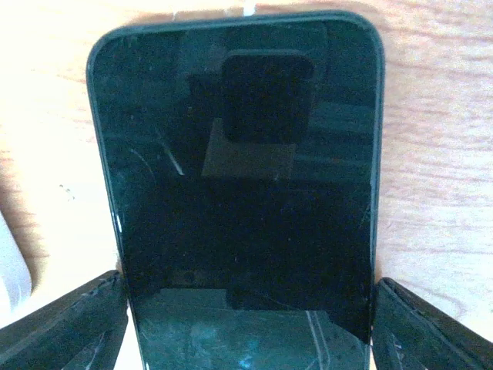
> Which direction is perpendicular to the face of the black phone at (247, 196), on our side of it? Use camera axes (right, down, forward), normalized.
[-0.02, 0.28, -0.96]
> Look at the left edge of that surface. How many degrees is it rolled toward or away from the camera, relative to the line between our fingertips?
0°
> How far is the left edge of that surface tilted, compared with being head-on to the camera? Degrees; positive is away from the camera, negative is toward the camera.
1
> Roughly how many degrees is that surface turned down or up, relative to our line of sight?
19° down
